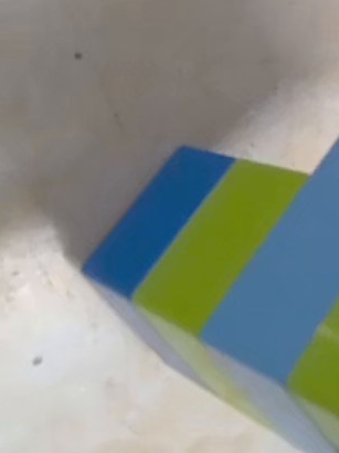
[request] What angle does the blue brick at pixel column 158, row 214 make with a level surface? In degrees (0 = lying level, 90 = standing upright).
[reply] 1°.
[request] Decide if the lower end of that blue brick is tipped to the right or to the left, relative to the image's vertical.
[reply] Left.
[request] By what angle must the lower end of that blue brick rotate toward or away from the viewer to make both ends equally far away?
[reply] Turn it 4° away from the viewer.
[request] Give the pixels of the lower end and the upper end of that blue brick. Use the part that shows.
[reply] column 101, row 288 and column 214, row 143
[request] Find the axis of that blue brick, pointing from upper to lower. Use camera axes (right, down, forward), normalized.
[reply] [-0.64, 0.77, -0.07]
